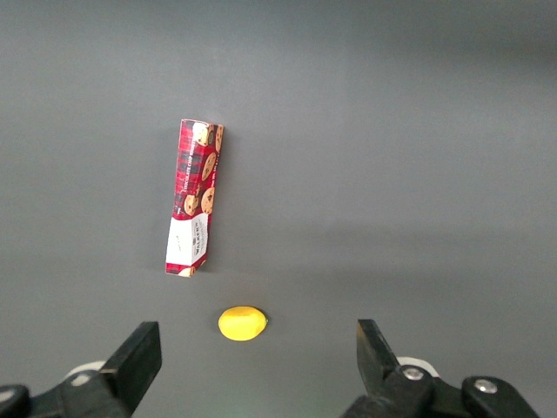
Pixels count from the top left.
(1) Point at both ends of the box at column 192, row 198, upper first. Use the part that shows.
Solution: column 202, row 121 and column 182, row 275
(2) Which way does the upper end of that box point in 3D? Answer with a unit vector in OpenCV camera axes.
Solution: x=0.18, y=-0.96, z=-0.22
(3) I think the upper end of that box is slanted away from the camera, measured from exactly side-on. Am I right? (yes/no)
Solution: No.
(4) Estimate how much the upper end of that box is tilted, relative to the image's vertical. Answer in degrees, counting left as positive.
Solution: -7
